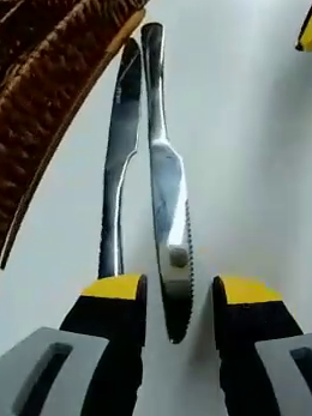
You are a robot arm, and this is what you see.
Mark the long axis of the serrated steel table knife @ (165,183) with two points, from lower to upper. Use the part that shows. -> (186,341) and (150,23)
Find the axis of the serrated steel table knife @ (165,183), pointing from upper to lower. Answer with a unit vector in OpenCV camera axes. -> x=0.10, y=0.97, z=-0.21
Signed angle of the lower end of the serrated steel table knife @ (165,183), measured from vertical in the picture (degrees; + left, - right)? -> -7
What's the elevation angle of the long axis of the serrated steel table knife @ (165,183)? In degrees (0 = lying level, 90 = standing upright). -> 0 degrees
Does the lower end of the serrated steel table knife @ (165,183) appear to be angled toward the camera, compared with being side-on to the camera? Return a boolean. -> true
